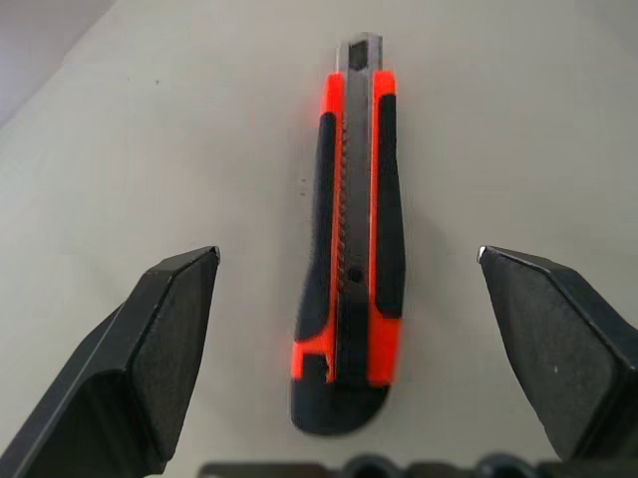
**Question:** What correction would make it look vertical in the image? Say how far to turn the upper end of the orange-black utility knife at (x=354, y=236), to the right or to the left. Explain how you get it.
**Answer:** Ends: upper (x=367, y=34); lower (x=341, y=436)
Result: turn it to the left by 4 degrees

